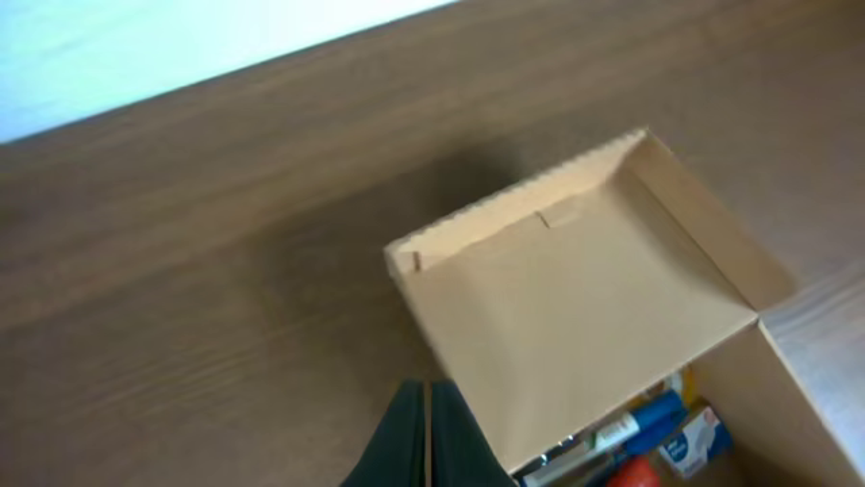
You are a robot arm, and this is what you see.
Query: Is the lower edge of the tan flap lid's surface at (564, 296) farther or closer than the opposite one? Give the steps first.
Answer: Normal (right, down, forward): (0.00, -0.45, -0.89)
Result: Closer
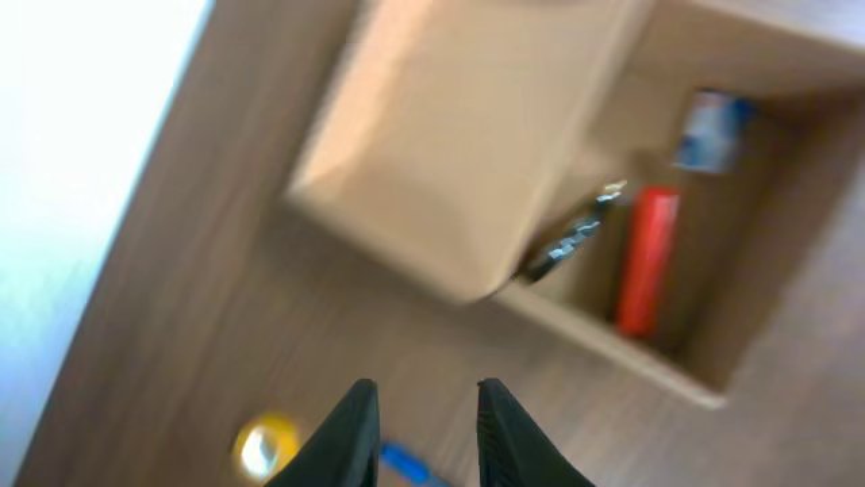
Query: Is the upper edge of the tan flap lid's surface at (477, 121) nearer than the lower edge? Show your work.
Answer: Normal (right, down, forward): (-0.43, -0.09, -0.90)
Result: No
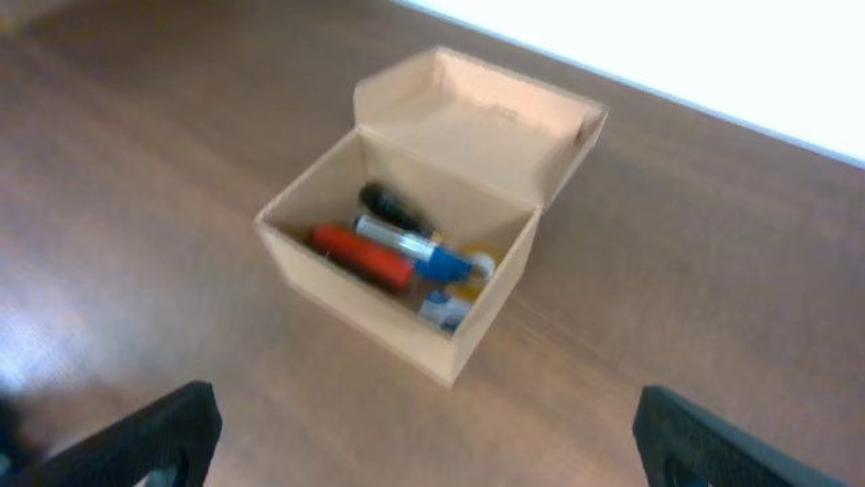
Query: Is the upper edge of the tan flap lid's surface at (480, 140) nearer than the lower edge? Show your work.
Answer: Normal (right, down, forward): (0.12, -0.71, -0.70)
Result: No
